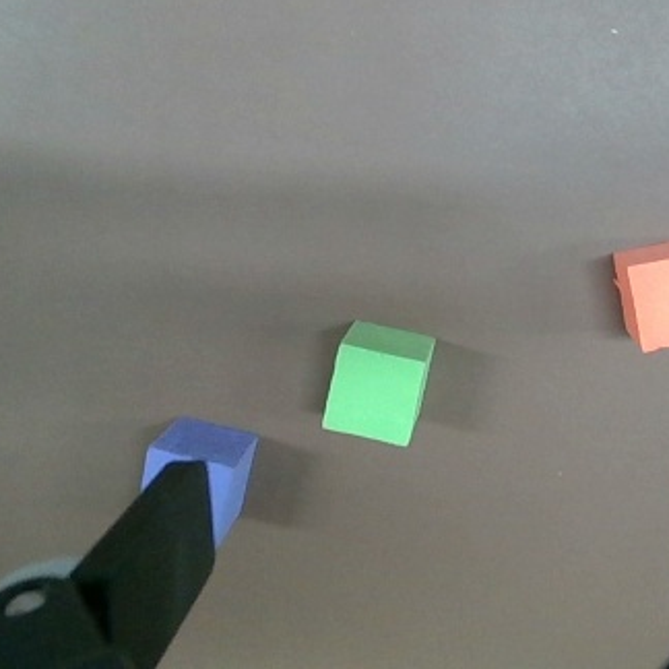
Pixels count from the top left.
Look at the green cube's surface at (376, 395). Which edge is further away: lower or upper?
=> lower
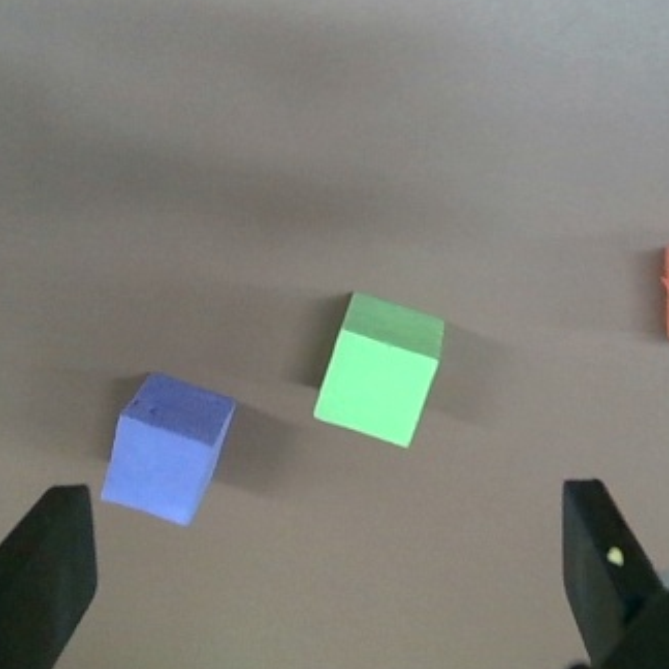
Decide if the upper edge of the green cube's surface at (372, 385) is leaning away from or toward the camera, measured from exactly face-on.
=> toward
